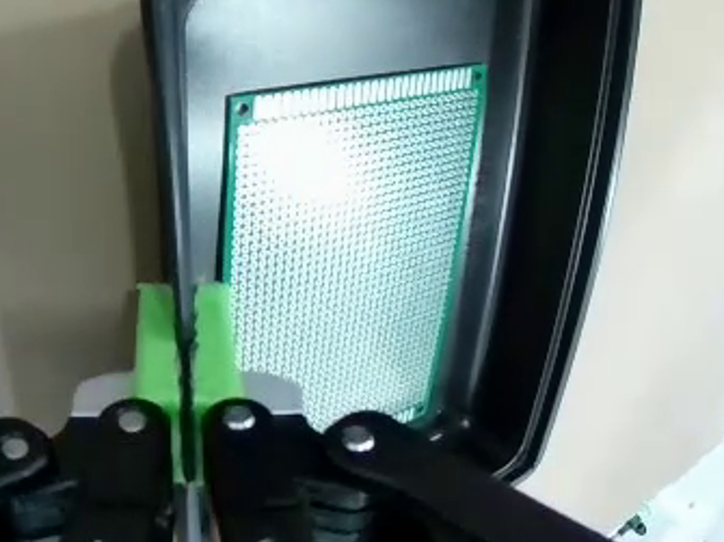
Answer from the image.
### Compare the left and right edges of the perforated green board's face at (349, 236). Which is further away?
Right.

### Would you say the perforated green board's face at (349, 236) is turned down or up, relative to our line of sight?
Down.

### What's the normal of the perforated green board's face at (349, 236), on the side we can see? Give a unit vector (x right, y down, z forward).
x=0.55, y=0.48, z=-0.68

